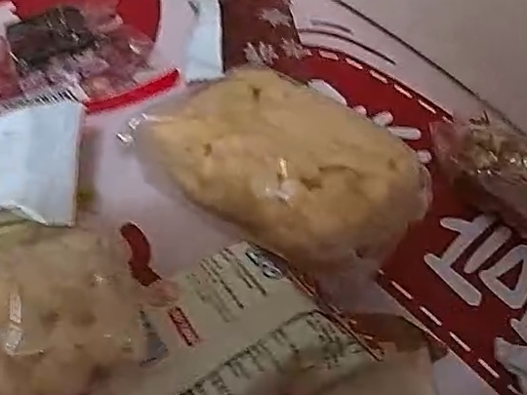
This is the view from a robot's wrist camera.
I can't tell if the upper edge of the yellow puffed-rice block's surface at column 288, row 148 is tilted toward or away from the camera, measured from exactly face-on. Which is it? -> away
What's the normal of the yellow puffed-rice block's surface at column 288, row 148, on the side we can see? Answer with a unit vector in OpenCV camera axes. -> [0.03, -0.66, -0.75]
